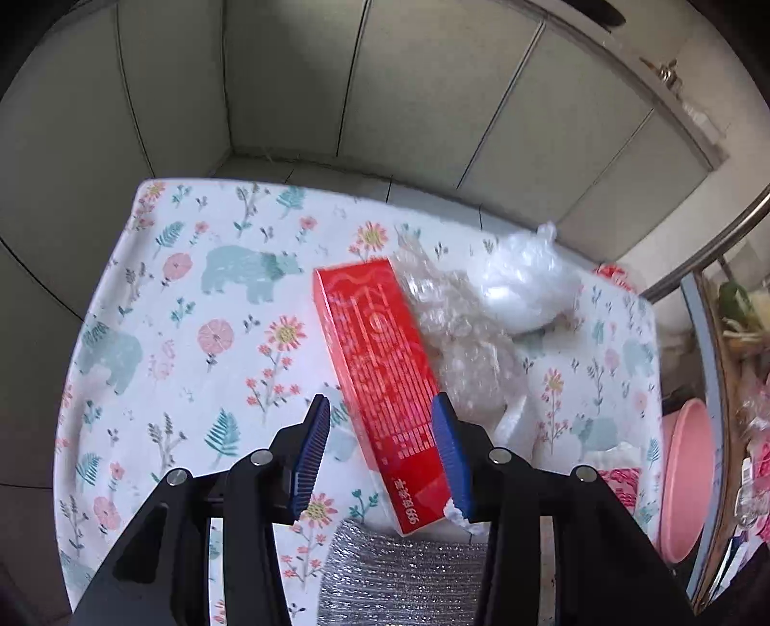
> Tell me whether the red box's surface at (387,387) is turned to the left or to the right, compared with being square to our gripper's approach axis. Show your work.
Normal (right, down, forward): x=0.17, y=-0.37, z=-0.91
Fingers: x=-0.02, y=-0.22, z=0.98
Result: right
